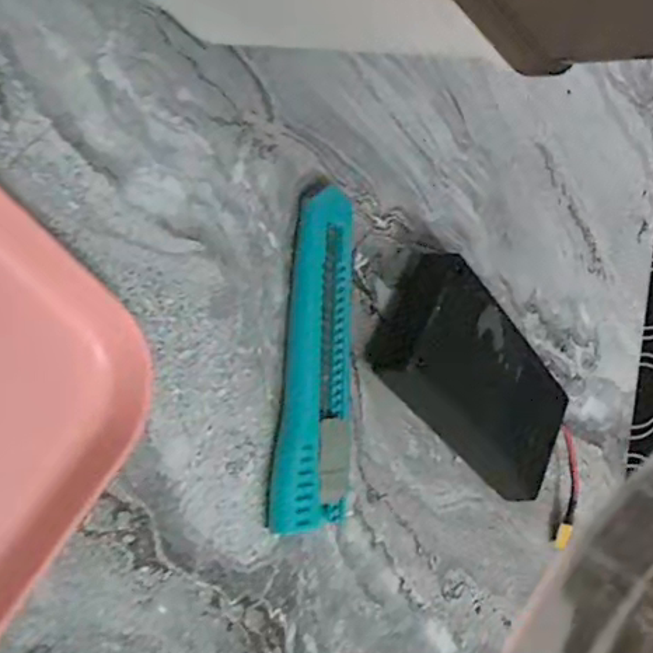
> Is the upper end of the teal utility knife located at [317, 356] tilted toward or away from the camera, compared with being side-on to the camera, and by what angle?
4° away from the camera.
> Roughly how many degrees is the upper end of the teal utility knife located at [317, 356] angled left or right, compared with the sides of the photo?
3° right.
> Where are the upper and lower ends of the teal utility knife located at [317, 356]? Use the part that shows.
[327, 185] and [306, 533]
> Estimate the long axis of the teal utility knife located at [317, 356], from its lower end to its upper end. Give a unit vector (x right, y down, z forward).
[0.04, -1.00, 0.08]
